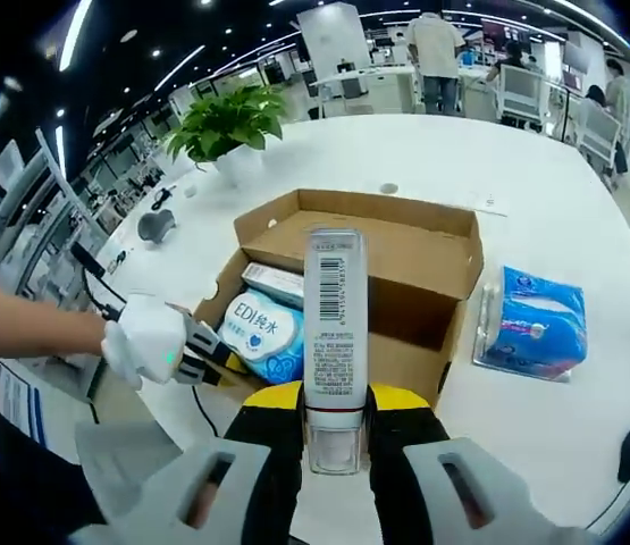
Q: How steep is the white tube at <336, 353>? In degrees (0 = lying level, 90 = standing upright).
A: 30 degrees.
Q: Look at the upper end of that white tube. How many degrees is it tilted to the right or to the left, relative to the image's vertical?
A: 0 degrees.
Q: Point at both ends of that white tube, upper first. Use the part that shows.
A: <335, 229> and <335, 474>
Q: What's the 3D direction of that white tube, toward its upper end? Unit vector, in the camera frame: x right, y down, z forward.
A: x=0.00, y=-0.99, z=0.13
